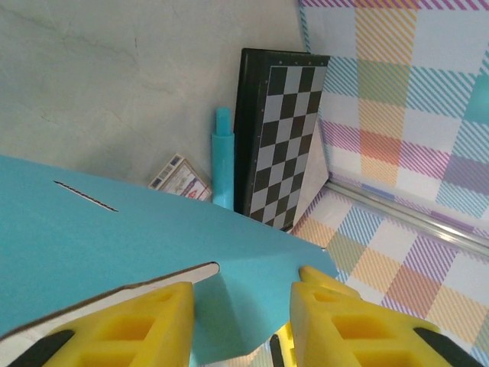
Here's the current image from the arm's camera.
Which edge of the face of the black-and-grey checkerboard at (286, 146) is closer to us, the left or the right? left
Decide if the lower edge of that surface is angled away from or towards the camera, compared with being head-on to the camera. away
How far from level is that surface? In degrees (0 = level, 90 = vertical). 0°
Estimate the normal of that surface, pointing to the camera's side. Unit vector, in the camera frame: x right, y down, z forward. (0.73, 0.38, -0.57)
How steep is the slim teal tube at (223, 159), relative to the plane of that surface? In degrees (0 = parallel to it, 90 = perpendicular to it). 5°
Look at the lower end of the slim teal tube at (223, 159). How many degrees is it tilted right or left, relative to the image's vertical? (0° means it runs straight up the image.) 1° right
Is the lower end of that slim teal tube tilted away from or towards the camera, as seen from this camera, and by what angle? 21° away
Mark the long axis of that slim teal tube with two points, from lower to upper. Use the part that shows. (223, 210) and (222, 108)
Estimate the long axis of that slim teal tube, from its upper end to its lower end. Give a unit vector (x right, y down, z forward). (-0.02, 0.90, 0.43)
